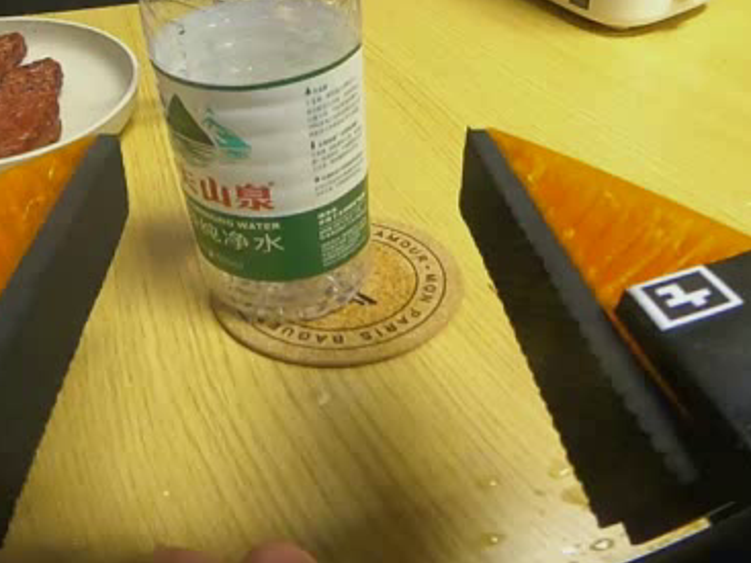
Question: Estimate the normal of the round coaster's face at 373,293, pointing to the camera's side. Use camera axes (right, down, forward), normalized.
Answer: (0.07, -0.54, -0.84)

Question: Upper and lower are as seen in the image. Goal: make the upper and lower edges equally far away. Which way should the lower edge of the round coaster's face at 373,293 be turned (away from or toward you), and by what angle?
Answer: turn it away from me by 32 degrees

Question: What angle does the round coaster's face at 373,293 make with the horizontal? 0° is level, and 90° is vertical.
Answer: 6 degrees

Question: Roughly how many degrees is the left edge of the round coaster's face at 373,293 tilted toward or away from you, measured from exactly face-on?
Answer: toward me by 4 degrees

